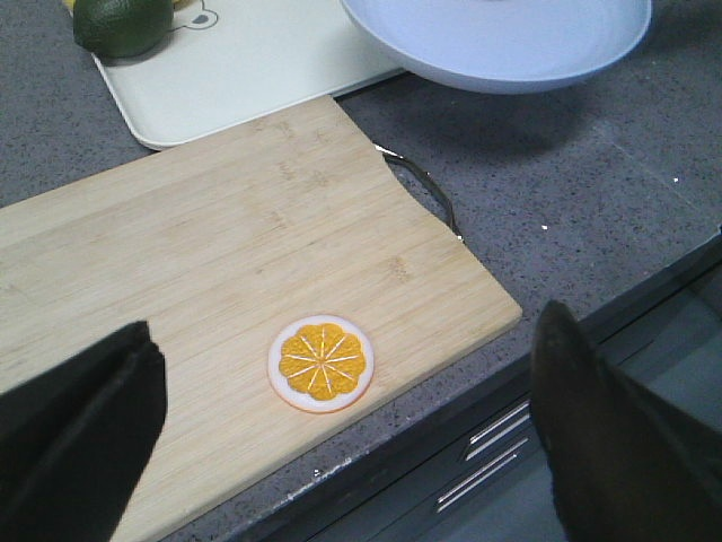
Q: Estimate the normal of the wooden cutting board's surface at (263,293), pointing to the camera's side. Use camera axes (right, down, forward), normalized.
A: x=0.02, y=-0.57, z=-0.82
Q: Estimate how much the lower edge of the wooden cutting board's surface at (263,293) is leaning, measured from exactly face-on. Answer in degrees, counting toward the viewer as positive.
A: 33
